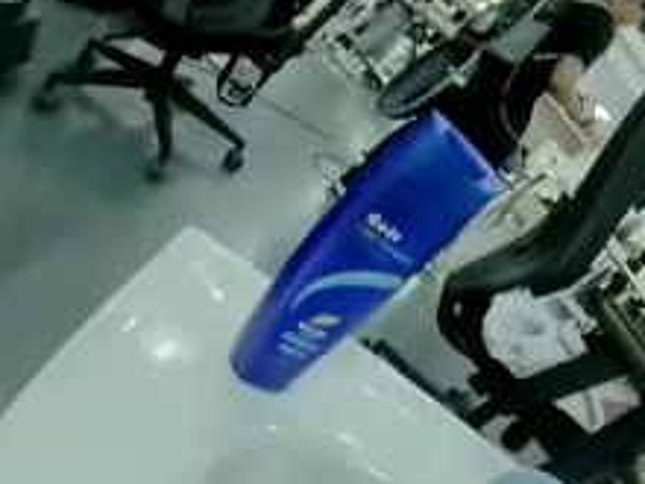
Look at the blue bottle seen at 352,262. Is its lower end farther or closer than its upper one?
farther

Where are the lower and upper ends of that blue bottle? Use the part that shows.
244,385 and 472,143

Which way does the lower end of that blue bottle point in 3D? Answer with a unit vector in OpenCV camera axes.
x=-0.61, y=0.70, z=0.38

